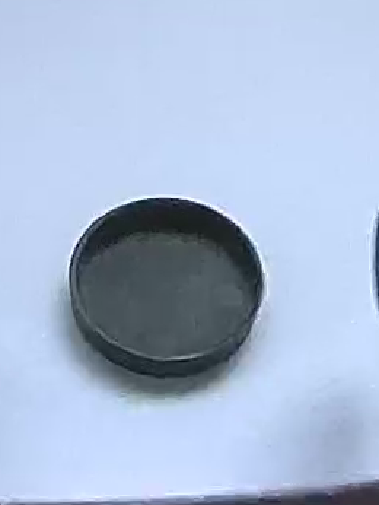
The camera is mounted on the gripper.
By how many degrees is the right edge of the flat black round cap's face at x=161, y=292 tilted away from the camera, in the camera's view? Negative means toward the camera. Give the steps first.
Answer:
Normal (right, down, forward): x=0.08, y=-0.44, z=-0.89
Result: 4
